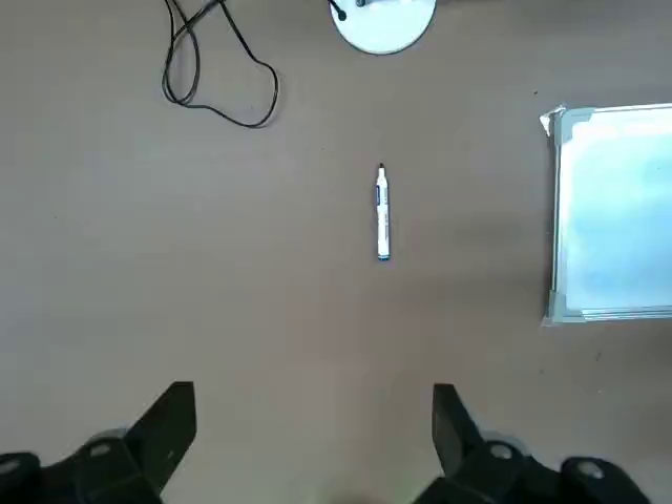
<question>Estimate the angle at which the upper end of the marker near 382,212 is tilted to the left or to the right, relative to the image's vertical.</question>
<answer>1 degree left</answer>
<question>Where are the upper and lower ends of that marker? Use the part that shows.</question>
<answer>381,163 and 383,259</answer>
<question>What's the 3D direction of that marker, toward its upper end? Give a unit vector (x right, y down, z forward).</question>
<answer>(-0.04, -0.99, -0.11)</answer>
